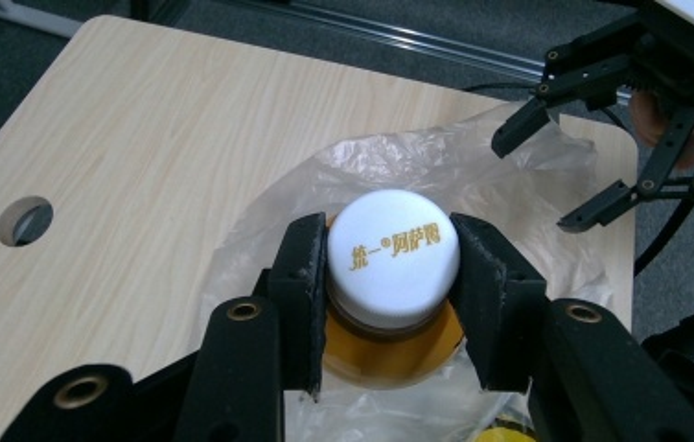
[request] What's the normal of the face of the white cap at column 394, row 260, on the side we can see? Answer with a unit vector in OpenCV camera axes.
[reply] (0.00, -0.38, -0.93)
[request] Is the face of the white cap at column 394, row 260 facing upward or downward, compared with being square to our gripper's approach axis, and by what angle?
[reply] 41° up
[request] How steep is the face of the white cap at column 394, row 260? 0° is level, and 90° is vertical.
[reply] 2°
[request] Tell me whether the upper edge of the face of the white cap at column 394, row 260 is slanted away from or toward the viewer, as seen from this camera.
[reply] away
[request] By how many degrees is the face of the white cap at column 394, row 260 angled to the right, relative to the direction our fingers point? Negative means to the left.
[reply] 1
